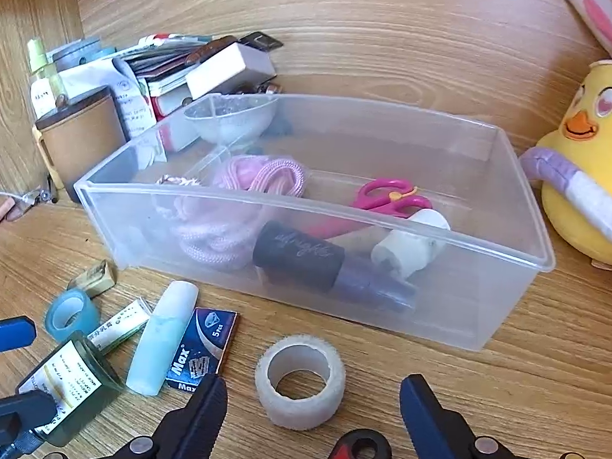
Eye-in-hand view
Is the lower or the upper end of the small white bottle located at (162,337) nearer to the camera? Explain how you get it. Ends: upper (187,281); lower (140,394)
Axis, lower to upper (right, down, forward): x=0.18, y=-0.66, z=0.73
Result: lower
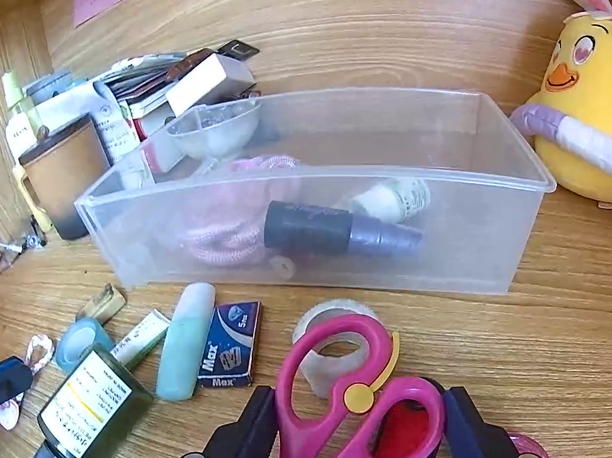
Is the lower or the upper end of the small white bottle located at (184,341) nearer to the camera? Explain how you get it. Ends: upper (201,281); lower (171,402)
Axis, lower to upper (right, down, forward): x=0.04, y=-0.61, z=0.79
Result: lower
